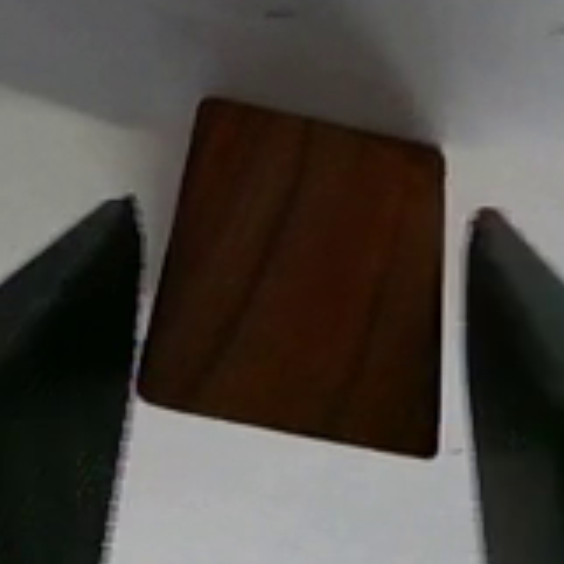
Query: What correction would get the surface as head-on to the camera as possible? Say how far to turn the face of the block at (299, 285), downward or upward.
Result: Turn it 35 deg down.
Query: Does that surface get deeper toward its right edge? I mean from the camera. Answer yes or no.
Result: Yes.
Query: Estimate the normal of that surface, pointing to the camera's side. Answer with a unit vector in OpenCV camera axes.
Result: (0.18, -0.57, -0.80)
